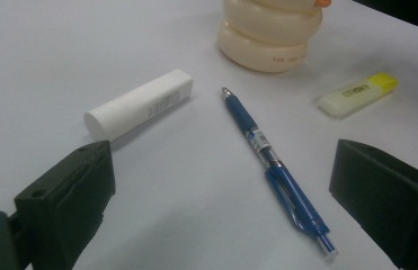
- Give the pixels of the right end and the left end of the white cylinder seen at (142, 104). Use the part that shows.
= (191, 77) and (90, 133)
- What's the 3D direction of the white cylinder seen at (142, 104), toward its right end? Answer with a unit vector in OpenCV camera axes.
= [0.58, -0.49, 0.66]
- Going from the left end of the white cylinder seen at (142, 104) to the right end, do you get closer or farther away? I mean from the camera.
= Farther away.
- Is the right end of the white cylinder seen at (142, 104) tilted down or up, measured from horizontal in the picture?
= Up.
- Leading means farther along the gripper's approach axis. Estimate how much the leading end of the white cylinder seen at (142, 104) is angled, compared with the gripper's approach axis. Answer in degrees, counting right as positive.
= 39
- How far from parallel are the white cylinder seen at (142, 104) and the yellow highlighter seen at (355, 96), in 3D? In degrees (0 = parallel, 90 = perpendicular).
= 20 degrees.
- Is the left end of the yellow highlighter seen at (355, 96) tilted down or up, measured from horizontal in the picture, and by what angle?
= Down by 25 degrees.
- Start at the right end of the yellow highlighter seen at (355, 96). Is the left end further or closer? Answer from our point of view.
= Closer.
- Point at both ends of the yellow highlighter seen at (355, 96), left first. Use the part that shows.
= (321, 112) and (395, 78)
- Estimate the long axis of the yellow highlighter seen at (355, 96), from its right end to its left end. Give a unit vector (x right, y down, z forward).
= [-0.82, 0.32, -0.48]
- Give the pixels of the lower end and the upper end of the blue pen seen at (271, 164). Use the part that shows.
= (330, 255) and (223, 88)
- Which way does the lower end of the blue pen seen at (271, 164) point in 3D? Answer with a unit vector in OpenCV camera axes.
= [0.36, 0.73, -0.58]
